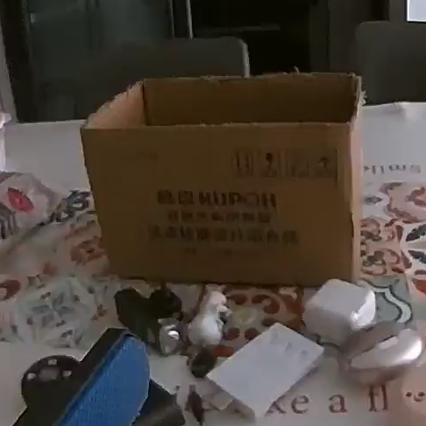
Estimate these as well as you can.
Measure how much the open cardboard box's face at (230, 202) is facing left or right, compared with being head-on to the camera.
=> left by 18°
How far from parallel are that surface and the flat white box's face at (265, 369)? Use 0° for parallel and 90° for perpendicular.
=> 90°
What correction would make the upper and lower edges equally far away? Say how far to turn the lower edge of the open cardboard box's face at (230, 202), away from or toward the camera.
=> turn it toward the camera by 30°
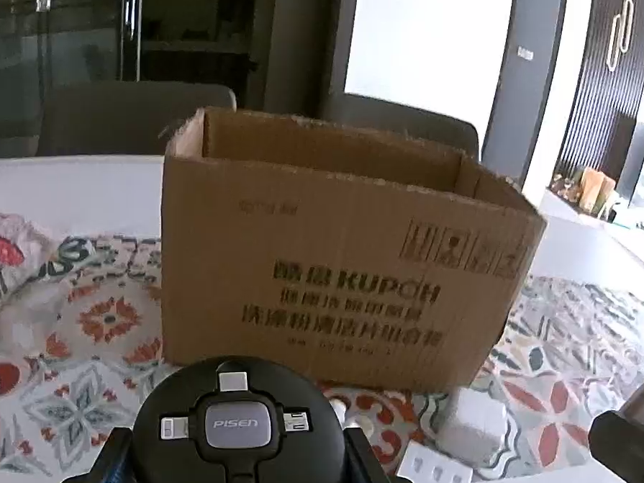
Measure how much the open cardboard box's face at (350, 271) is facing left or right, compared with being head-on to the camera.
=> right by 7°
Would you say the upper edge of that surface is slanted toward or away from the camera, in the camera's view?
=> toward
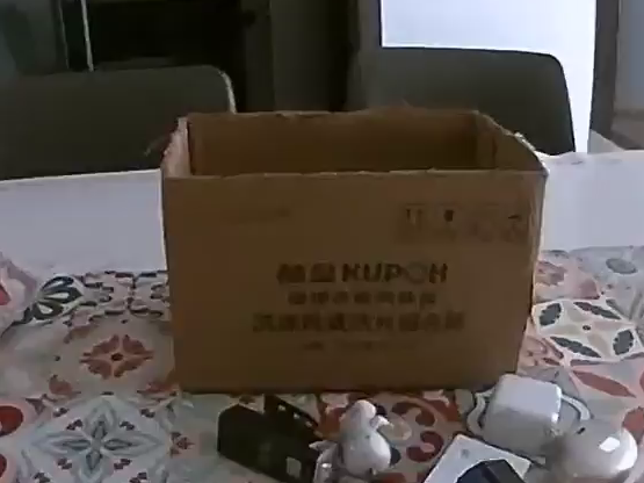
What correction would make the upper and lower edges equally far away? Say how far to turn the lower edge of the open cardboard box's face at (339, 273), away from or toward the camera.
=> turn it toward the camera by 28°
